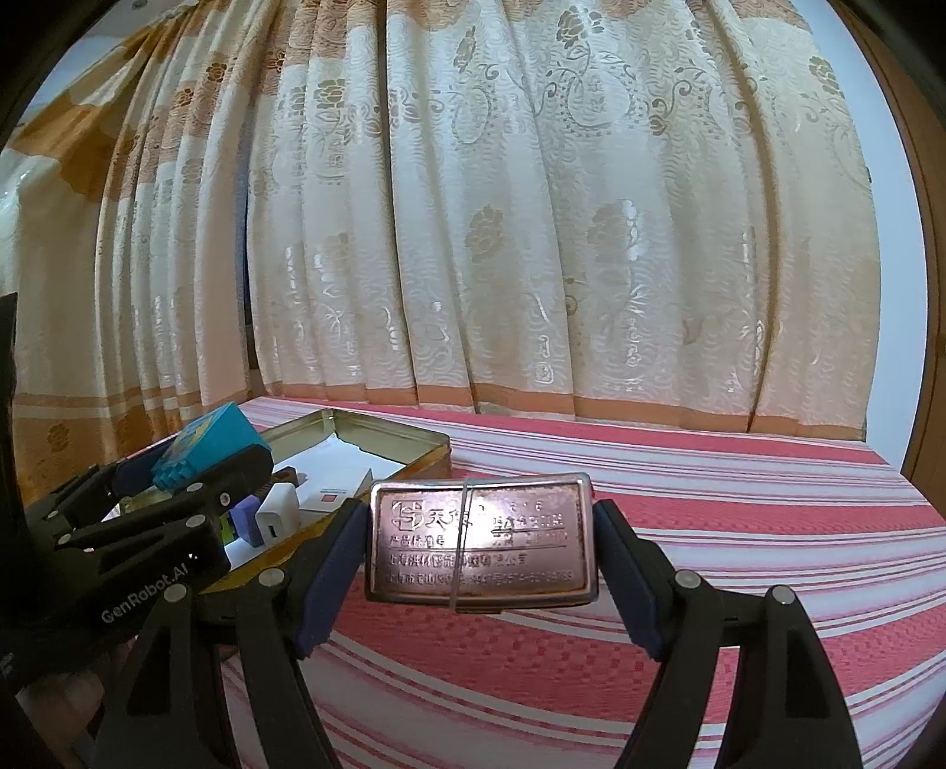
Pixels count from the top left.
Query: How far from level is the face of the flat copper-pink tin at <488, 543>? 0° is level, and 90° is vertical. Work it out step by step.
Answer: Normal (right, down, forward): (-0.15, -0.62, -0.77)
Up: (-0.04, -0.97, -0.26)
Result: 37 deg
